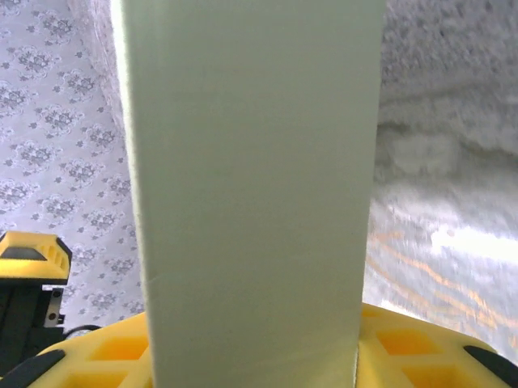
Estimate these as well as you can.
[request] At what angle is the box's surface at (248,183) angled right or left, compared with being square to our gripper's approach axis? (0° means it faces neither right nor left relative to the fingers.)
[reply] 16° right
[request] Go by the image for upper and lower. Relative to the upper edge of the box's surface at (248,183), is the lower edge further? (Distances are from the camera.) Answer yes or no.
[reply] yes
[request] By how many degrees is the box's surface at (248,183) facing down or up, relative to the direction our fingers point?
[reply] 13° up
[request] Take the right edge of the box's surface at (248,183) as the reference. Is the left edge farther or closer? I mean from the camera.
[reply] closer
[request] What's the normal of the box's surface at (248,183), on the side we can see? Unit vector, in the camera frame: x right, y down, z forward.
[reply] [0.26, 0.20, -0.94]
